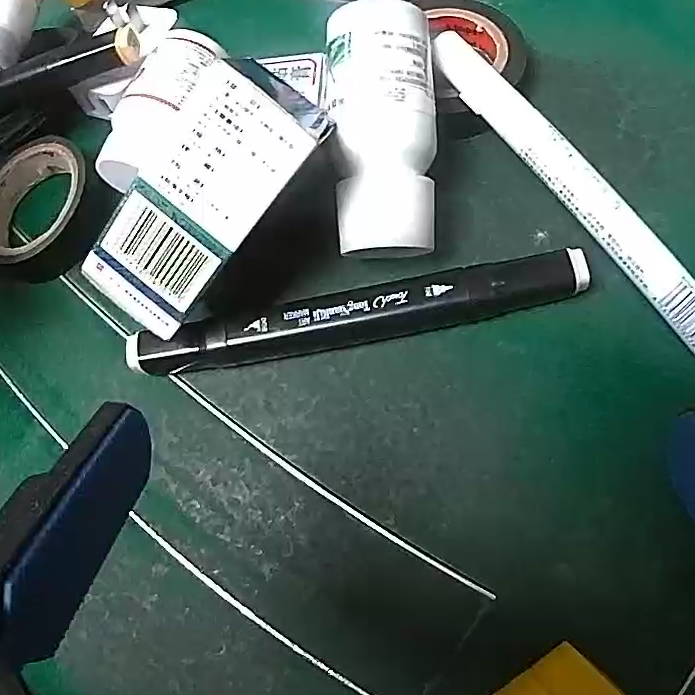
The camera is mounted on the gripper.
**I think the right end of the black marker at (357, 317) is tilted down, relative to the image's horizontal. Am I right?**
No

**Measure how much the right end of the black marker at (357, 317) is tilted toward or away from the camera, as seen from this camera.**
Toward by 5 deg

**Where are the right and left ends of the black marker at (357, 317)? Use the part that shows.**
(587, 264) and (127, 363)

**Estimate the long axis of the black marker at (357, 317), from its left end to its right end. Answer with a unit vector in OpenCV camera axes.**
(0.97, -0.21, -0.11)

